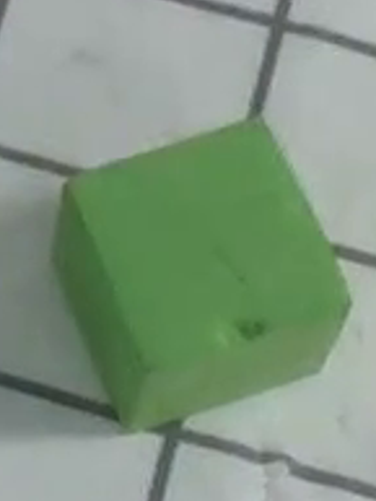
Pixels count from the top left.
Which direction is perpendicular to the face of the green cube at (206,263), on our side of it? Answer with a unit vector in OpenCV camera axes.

(0.12, -0.36, -0.92)

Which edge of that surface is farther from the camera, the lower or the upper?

The upper edge.

